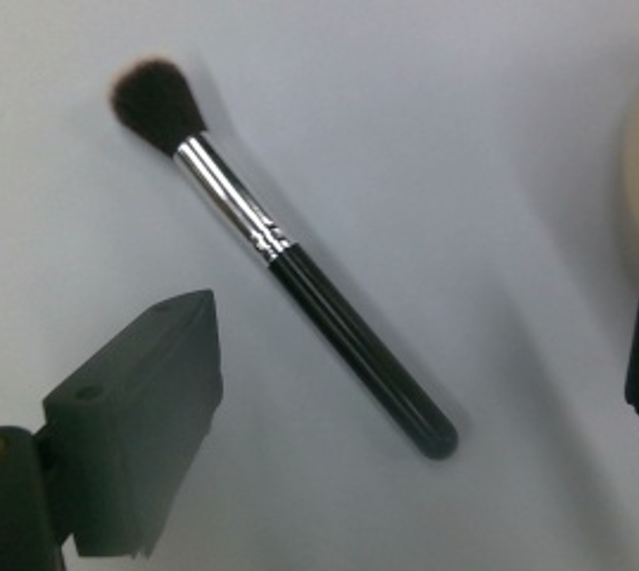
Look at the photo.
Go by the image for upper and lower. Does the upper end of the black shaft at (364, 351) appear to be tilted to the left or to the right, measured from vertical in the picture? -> Left.
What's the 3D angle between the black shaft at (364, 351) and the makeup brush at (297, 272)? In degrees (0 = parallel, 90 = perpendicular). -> 1 deg.
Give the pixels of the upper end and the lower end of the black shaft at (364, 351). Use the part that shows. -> (282, 253) and (449, 453)
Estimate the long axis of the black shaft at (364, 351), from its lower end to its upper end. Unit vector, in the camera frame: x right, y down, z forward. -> (-0.63, -0.76, 0.18)
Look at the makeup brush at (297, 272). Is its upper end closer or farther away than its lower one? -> Farther away.
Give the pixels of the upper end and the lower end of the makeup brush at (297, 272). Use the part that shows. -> (127, 72) and (450, 452)
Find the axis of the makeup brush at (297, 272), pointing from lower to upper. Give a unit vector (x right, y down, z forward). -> (-0.64, -0.75, 0.20)
